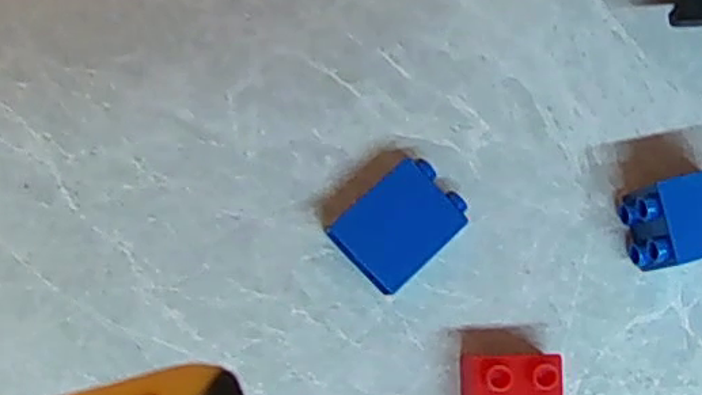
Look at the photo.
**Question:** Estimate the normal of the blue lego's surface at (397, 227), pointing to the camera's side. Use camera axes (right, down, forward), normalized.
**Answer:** (0.10, -0.13, -0.99)

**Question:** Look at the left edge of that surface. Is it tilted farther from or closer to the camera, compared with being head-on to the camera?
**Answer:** Closer

